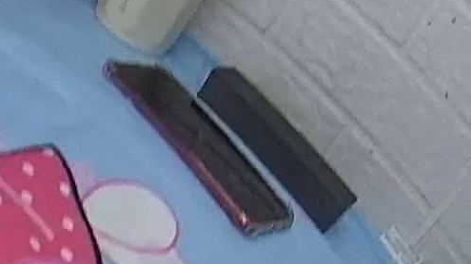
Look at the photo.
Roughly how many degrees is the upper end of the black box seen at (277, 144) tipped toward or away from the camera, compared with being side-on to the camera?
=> Away by 11 degrees
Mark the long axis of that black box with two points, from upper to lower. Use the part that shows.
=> (209, 73) and (340, 220)
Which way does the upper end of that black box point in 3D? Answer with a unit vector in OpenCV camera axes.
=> (-0.69, -0.68, 0.25)
